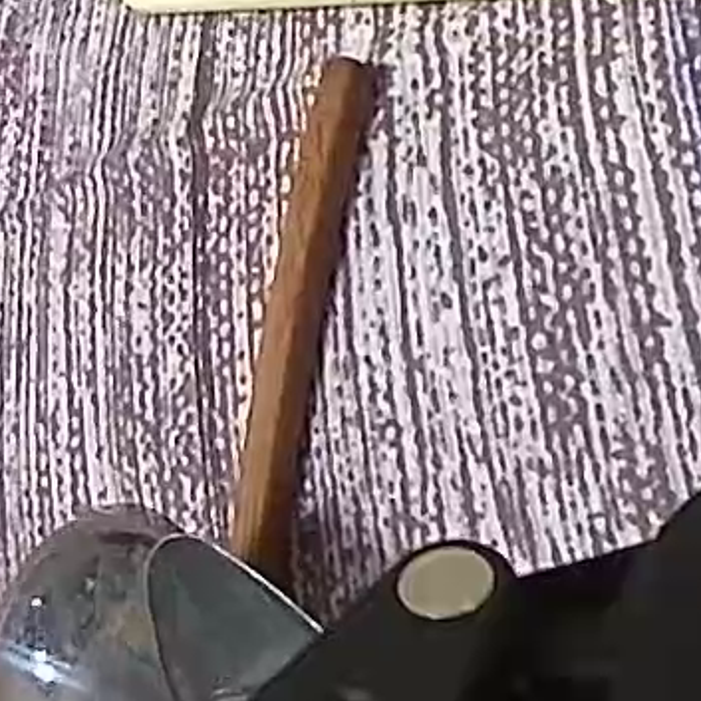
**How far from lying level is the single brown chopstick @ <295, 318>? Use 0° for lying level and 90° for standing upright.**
0°

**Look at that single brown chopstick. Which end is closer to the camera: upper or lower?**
the lower end

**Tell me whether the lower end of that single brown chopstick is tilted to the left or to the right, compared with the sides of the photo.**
to the left

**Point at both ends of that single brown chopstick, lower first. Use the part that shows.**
<257, 579> and <355, 59>

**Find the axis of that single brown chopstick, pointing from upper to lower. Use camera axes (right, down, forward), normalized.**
(-0.22, 0.97, -0.13)

